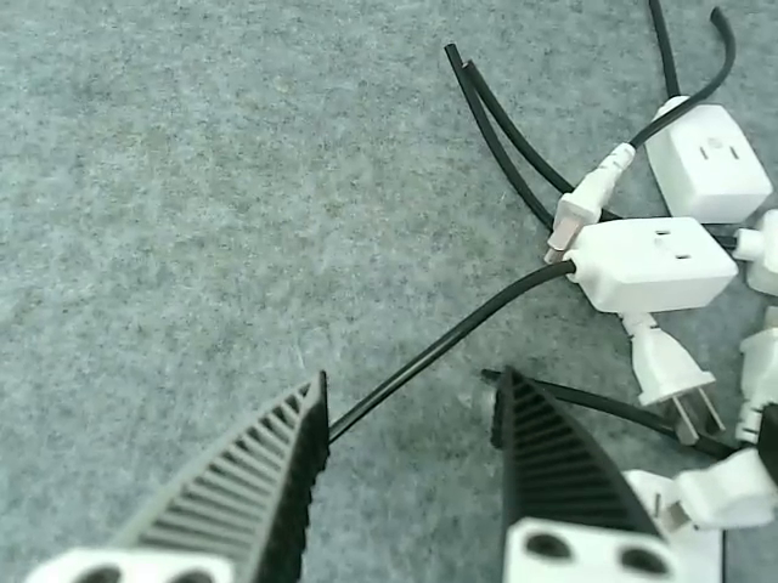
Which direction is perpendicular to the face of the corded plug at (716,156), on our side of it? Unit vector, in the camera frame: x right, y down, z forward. [0.01, -0.47, -0.88]
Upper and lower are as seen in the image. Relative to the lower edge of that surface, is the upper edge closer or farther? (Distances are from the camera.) Farther.
